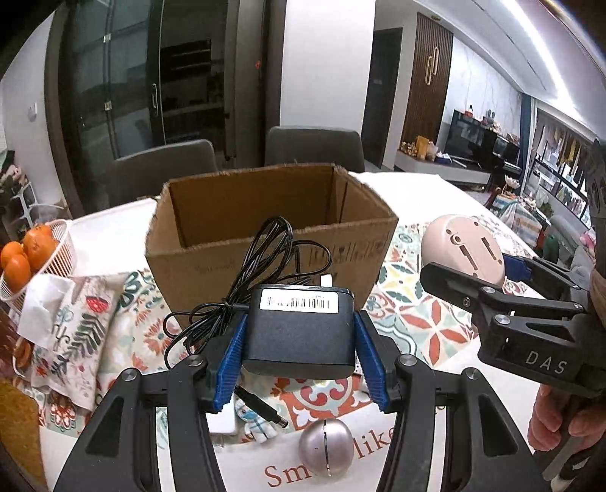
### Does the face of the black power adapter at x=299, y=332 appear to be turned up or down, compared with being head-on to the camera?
up

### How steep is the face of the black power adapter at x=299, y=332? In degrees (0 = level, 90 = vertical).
16 deg

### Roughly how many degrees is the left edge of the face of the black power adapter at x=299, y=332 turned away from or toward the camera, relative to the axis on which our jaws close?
3 deg toward

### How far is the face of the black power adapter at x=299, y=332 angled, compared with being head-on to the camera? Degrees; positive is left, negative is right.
-3

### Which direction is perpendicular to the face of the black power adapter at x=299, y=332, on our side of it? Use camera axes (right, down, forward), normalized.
x=0.07, y=-0.56, z=-0.83

